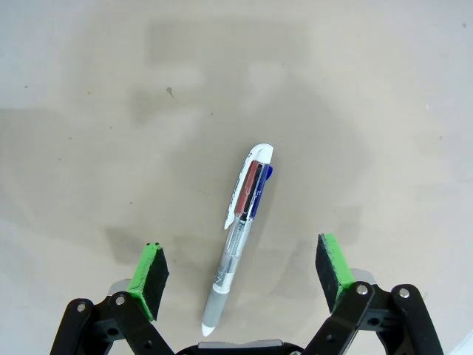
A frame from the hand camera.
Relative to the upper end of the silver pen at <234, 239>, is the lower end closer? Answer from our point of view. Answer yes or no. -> No
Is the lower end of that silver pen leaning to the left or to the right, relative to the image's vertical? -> Left
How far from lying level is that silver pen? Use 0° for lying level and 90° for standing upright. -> 2°
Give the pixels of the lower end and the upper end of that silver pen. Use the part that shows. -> <206, 336> and <262, 142>
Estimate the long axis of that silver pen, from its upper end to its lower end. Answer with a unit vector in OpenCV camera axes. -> [-0.24, 0.93, 0.28]
